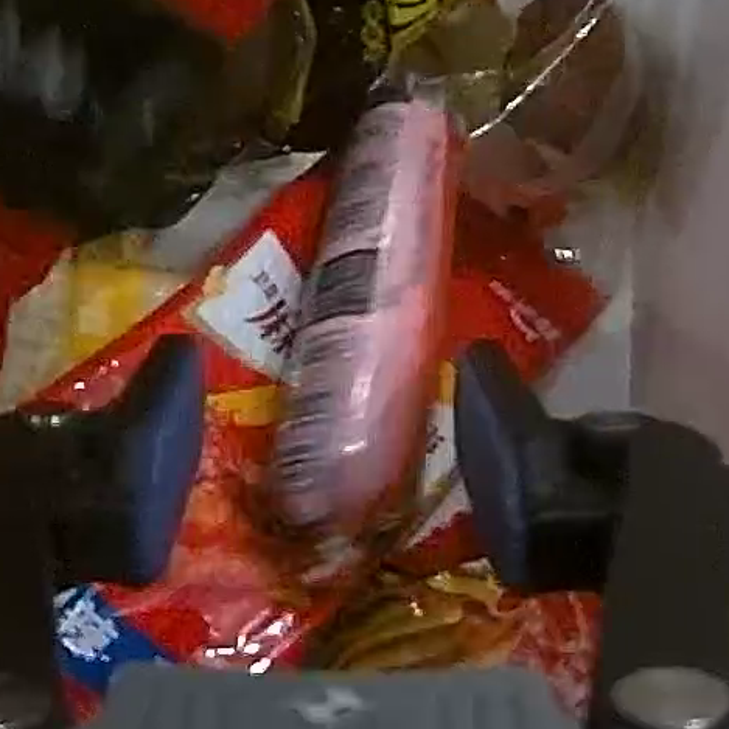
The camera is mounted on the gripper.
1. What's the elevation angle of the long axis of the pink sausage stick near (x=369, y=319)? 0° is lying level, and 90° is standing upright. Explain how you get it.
Ends: upper (x=407, y=94); lower (x=329, y=543)
Axis, lower to upper (right, down, forward): [0.15, -0.88, 0.45]
Up: [0.08, -0.27, -0.96]
Result: 10 degrees.
